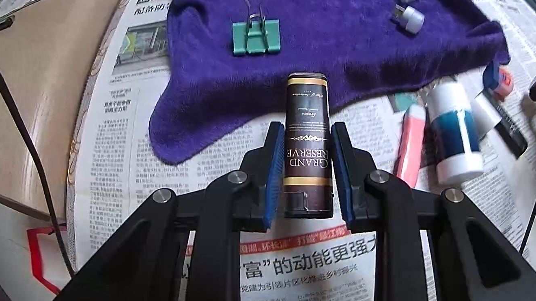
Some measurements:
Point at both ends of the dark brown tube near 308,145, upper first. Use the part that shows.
308,73 and 308,218

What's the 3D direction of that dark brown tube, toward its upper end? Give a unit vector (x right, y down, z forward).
[0.06, -0.98, 0.21]

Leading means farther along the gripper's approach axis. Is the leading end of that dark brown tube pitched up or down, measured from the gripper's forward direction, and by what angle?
up by 43°

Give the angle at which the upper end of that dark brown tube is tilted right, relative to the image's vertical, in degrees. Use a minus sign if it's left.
0

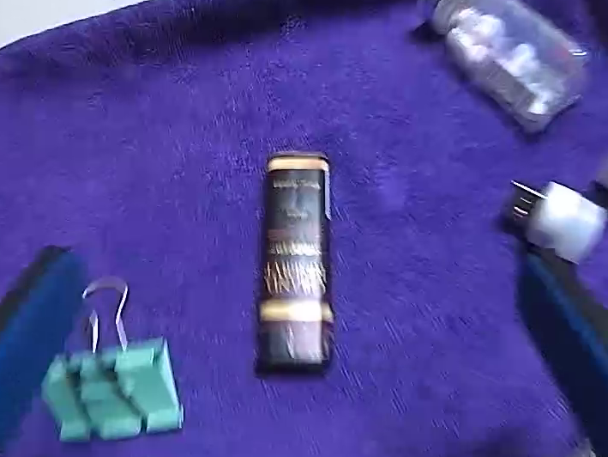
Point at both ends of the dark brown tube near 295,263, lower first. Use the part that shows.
291,373 and 298,152

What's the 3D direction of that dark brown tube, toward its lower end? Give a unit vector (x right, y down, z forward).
[-0.02, 0.90, -0.43]

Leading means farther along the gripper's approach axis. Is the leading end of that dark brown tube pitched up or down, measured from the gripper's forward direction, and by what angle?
up by 36°

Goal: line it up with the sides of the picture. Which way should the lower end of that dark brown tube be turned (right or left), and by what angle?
turn it right by 2°

